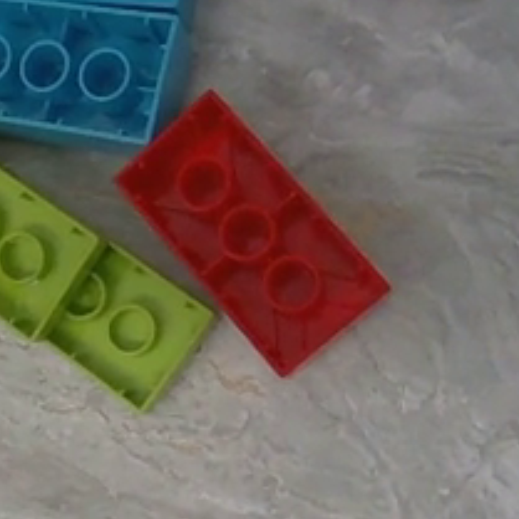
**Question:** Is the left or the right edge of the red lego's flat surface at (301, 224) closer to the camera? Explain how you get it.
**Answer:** Normal (right, down, forward): (-0.19, -0.05, -0.98)
Result: the right edge

